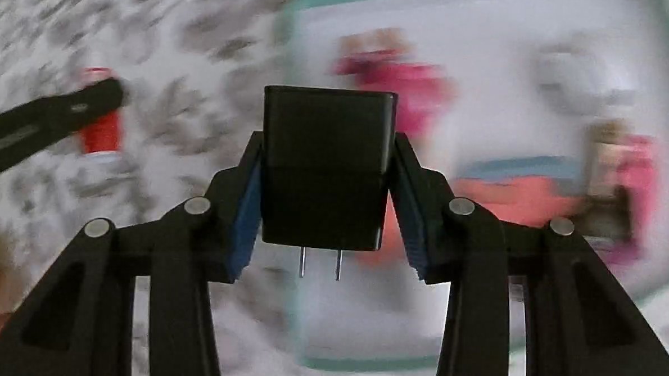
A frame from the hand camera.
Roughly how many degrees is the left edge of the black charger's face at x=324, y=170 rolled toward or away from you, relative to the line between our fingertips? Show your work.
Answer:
Normal (right, down, forward): x=-0.05, y=0.31, z=-0.95
Line between the fingertips: x=1.00, y=0.00, z=0.03
Result: 4 deg away from me.
